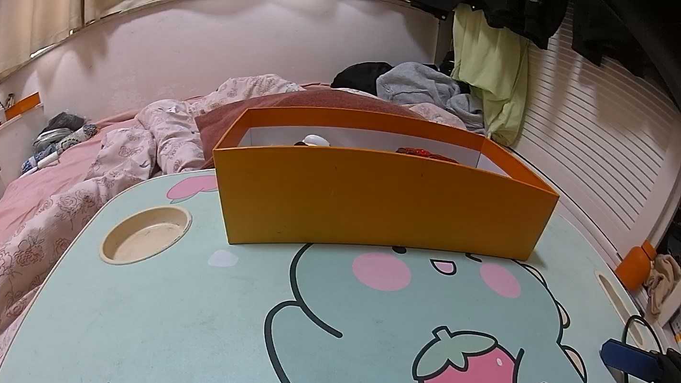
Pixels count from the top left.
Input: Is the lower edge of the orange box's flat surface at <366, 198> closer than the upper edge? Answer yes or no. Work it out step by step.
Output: Normal (right, down, forward): (0.06, 0.47, -0.88)
Result: No
